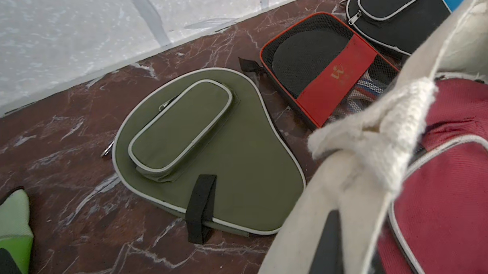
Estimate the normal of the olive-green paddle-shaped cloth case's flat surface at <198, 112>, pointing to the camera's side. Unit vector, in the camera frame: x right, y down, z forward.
(-0.23, -0.41, -0.88)

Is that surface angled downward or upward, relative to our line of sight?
up

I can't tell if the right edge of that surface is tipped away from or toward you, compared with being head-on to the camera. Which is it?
toward

